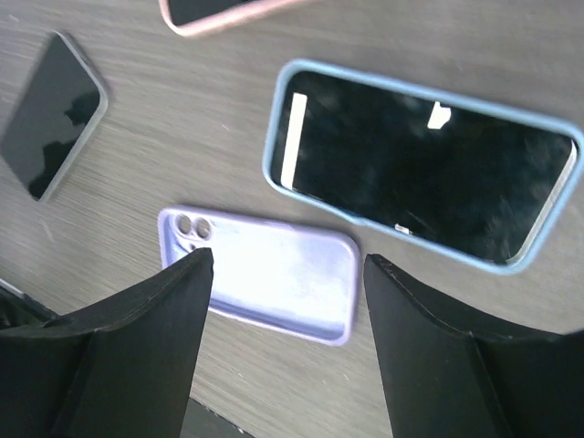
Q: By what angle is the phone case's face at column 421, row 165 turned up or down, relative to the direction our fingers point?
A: Up by 33°.
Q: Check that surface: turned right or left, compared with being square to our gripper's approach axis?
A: Left.
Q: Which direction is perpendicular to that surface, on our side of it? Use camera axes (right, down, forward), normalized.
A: [-0.42, 0.27, -0.87]
